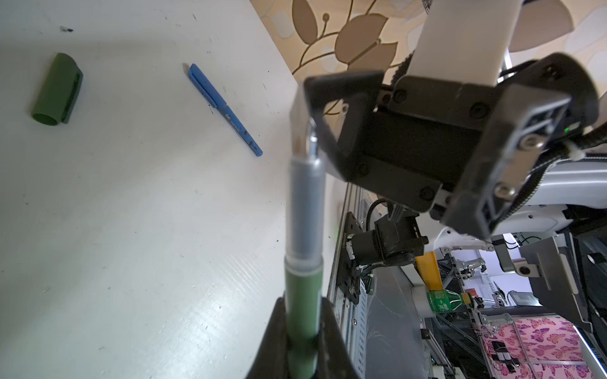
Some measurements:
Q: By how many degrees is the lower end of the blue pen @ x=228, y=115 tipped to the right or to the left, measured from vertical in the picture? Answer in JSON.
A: {"direction": "right", "degrees": 40}
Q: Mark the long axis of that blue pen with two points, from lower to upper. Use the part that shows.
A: x=261, y=154 and x=188, y=67
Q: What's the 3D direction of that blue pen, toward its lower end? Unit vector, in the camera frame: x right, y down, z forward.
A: [0.58, 0.68, 0.45]
